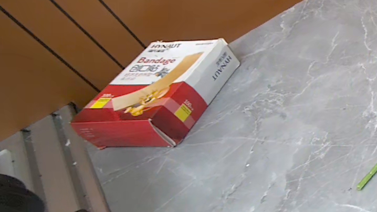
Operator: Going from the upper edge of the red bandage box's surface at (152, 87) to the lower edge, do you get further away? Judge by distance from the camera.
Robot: no
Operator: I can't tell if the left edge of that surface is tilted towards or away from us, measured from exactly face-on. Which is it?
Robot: away
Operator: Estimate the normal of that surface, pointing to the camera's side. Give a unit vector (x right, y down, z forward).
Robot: (-0.53, -0.66, -0.53)
